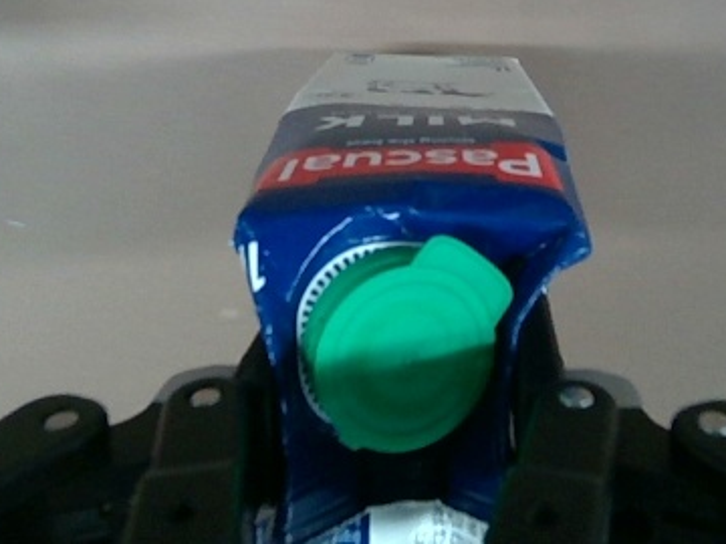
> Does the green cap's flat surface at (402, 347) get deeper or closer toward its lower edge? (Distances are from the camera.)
deeper
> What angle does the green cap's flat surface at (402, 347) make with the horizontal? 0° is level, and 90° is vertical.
9°
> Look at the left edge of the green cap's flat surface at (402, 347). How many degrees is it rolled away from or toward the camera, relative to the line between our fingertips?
toward by 8°
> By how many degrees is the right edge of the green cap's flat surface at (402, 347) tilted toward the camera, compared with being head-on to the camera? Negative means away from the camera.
-4
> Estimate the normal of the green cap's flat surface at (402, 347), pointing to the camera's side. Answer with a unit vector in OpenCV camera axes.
(0.01, 0.27, -0.96)
